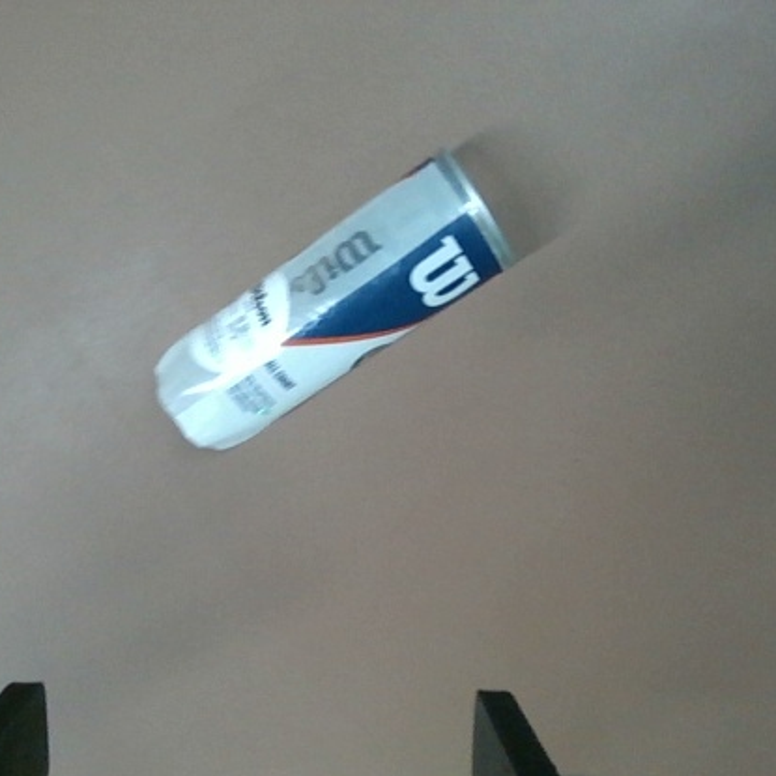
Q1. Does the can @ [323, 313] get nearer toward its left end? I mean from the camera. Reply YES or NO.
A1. NO

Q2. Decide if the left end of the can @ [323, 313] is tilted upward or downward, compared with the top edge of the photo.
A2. downward

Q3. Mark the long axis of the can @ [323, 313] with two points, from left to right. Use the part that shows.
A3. [175, 423] and [481, 197]

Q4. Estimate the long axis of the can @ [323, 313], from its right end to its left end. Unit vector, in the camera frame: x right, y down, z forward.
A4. (-0.82, 0.55, 0.16)

